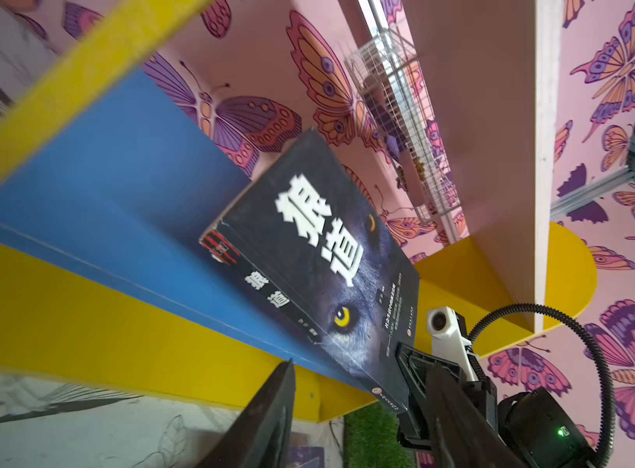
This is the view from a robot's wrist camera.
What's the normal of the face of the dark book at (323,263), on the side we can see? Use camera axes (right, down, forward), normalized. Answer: (0.73, -0.21, -0.65)
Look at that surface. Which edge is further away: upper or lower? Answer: upper
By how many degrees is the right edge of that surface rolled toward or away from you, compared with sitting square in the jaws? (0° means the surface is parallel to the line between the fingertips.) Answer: away by 55°
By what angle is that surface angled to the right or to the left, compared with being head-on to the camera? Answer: right by 48°
